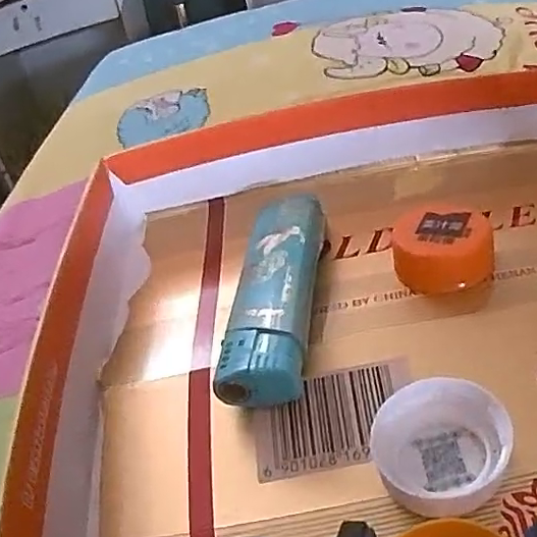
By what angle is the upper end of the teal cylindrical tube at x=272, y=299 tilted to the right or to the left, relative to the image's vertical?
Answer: To the right by 11 degrees.
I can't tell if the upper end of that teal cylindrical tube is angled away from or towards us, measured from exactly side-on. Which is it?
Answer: Away from us.
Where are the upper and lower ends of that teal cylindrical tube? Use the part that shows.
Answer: x=295, y=190 and x=254, y=409
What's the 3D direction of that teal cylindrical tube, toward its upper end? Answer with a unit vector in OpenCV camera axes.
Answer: x=0.13, y=-0.63, z=0.77
